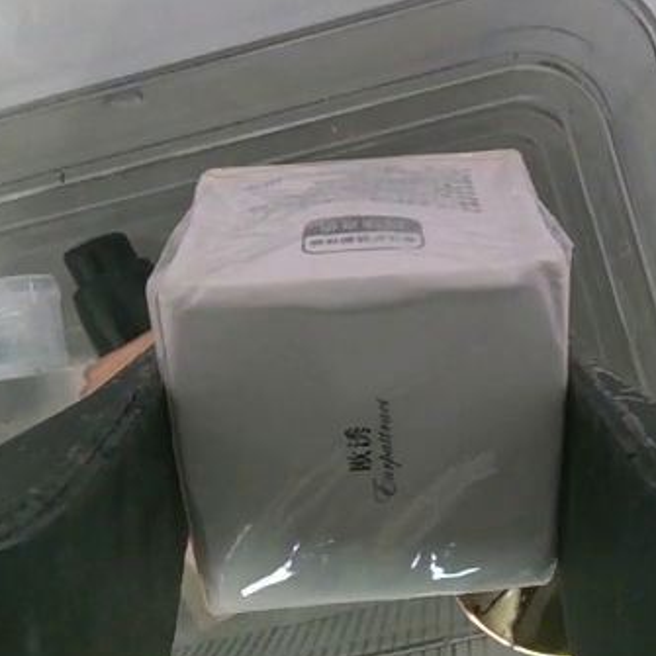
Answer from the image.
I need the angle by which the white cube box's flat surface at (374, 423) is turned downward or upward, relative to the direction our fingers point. upward by 32°
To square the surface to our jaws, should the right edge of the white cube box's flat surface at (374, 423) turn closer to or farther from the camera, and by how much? turn it closer to the camera by 1°
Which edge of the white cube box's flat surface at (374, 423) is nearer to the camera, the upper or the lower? the upper edge
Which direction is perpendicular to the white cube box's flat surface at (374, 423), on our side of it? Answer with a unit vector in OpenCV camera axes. [-0.04, 0.41, -0.91]
